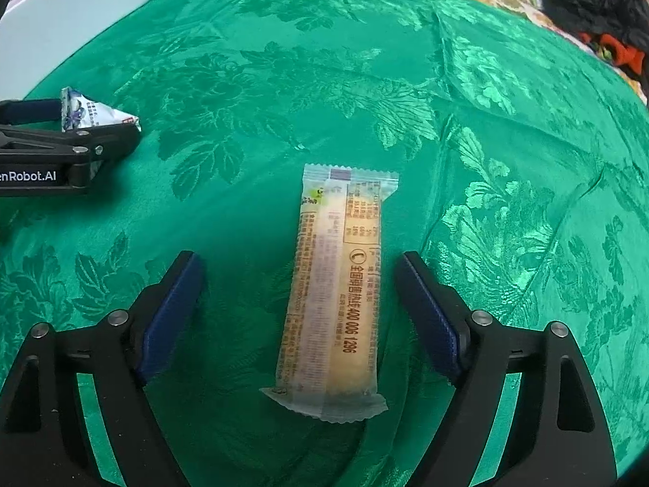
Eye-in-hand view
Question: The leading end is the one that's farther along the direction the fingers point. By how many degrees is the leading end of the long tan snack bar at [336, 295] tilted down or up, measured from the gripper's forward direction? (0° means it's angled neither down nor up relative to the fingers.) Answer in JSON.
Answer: {"direction": "up", "degrees": 38}

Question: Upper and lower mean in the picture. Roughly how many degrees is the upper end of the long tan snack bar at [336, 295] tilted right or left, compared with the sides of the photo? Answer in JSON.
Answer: {"direction": "right", "degrees": 6}

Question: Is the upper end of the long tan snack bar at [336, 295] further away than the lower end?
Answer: Yep.

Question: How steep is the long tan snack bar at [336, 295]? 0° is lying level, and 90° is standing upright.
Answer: 0 degrees.

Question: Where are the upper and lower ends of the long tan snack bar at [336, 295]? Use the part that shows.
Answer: [346, 165] and [320, 421]

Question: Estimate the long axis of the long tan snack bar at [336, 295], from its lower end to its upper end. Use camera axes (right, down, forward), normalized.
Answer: (0.09, -0.90, 0.43)

